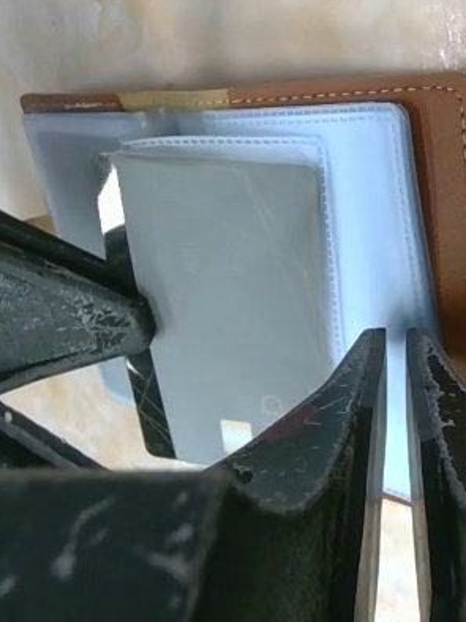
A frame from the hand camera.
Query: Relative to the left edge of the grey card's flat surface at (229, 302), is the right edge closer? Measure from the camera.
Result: yes
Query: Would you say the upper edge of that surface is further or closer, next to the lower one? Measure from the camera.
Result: closer
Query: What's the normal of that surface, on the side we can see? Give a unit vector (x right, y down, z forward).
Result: (-0.52, 0.36, -0.78)
